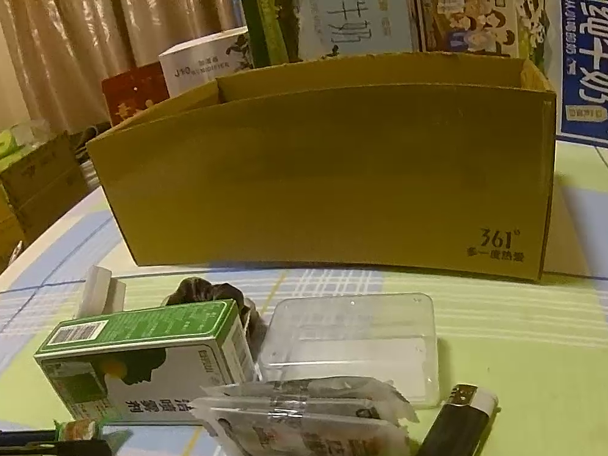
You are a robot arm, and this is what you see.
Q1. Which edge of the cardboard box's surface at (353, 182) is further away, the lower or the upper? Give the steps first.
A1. Normal (right, down, forward): x=-0.34, y=0.48, z=-0.81
Result: Lower

